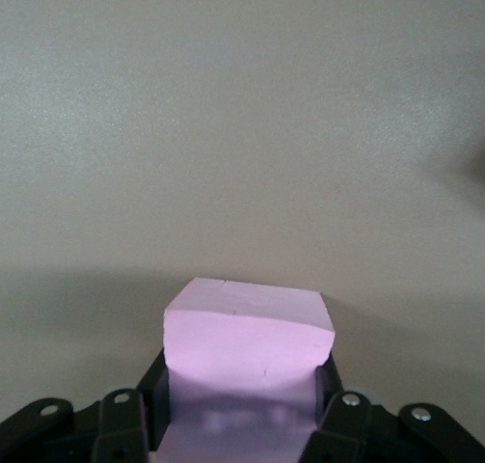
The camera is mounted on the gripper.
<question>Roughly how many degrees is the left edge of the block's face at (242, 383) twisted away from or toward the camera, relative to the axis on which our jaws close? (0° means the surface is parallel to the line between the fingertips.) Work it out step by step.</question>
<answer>Normal (right, down, forward): (-0.06, 0.08, -1.00)
Line between the fingertips: (1.00, -0.02, -0.08)
Result: Toward the camera by 1 degree</answer>
